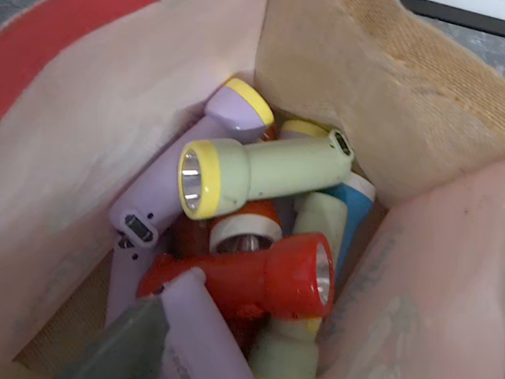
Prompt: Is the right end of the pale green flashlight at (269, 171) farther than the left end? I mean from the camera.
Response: Yep

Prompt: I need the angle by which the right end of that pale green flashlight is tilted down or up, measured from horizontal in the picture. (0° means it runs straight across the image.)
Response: 10° up

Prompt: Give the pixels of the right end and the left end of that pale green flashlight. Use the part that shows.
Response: (353, 156) and (178, 186)

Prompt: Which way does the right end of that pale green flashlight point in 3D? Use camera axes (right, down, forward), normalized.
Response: [0.86, -0.13, 0.50]

